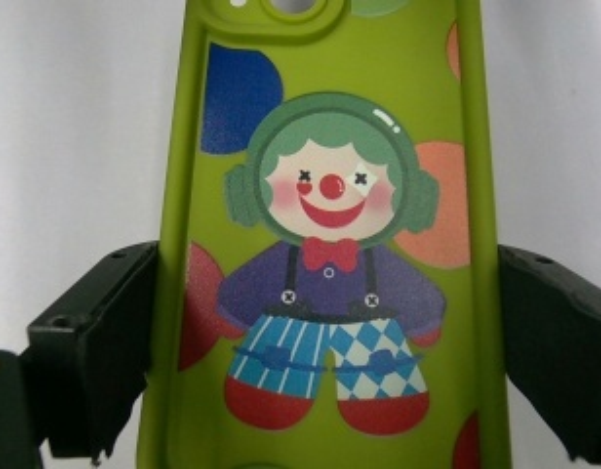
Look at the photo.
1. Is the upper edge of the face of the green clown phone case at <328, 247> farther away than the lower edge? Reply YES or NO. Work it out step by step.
Normal (right, down, forward): [0.01, -0.20, -0.98]
Result: YES
